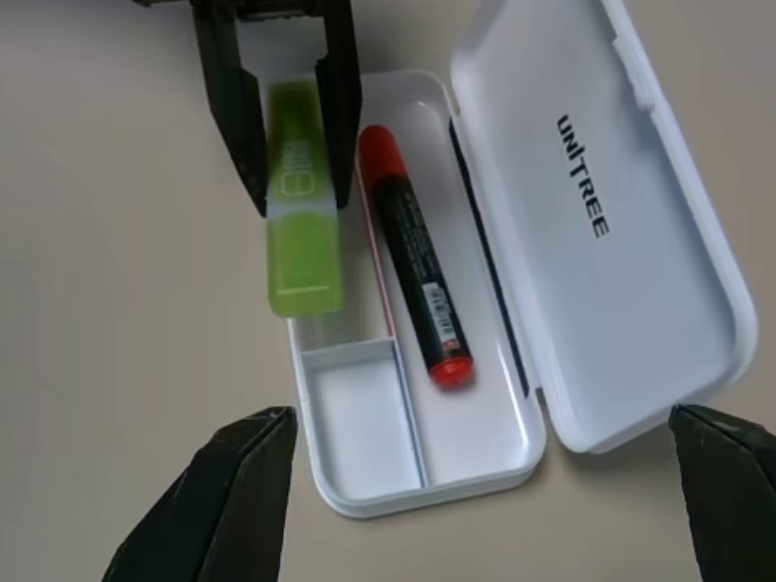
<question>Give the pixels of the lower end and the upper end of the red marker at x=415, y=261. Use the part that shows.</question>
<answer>x=457, y=386 and x=369, y=127</answer>
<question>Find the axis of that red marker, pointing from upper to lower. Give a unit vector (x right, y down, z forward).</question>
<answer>[0.26, 0.83, -0.49]</answer>
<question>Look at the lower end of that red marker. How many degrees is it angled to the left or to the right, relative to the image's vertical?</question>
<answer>to the right by 19°</answer>
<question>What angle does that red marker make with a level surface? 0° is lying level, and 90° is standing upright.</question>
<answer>2°</answer>
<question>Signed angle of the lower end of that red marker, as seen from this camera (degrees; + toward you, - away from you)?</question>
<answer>33</answer>
